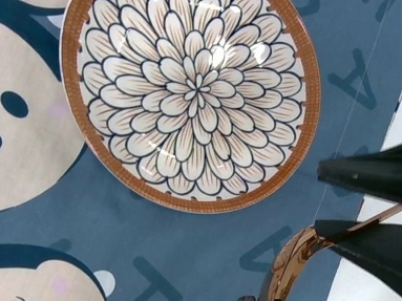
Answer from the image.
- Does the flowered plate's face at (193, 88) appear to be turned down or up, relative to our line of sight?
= up
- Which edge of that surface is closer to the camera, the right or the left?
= left
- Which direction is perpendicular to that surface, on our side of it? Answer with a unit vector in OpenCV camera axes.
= [0.27, -0.10, -0.96]
